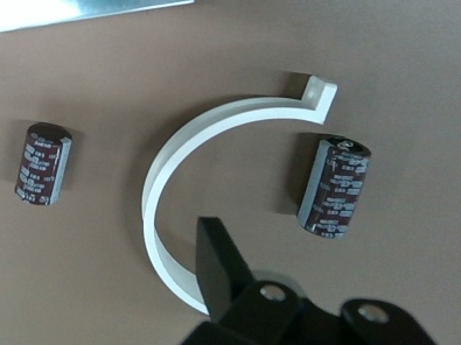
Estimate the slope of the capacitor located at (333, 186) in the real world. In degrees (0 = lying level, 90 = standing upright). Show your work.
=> Ends: lower (317, 234); upper (349, 139)
Axis, upper to lower (right, down, forward): (-0.25, 0.87, 0.43)
Up: (0.23, 0.48, -0.85)
Result: 0 deg
